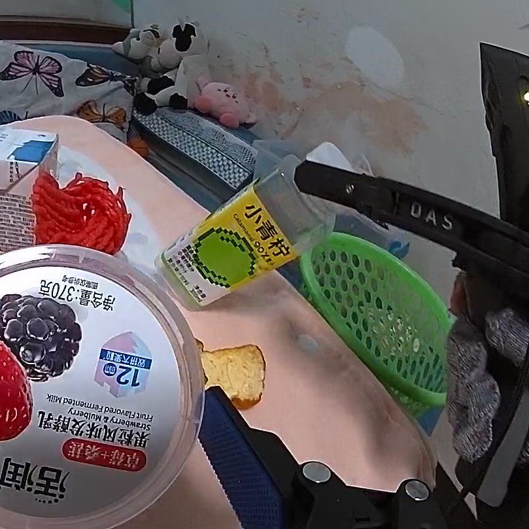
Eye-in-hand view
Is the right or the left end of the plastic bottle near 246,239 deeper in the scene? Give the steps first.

Ends: right 323,190; left 168,287
Axis, left to right (right, down, forward): [0.77, -0.40, -0.50]
Result: Left

